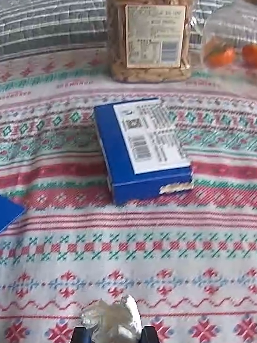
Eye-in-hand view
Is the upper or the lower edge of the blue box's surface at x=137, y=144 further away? the upper edge
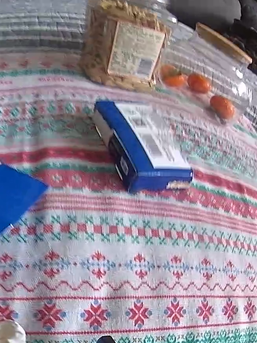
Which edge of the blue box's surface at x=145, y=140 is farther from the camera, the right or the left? the right edge
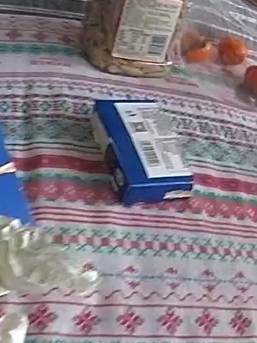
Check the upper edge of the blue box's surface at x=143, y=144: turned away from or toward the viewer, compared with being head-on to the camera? away from the viewer
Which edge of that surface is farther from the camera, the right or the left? the right edge
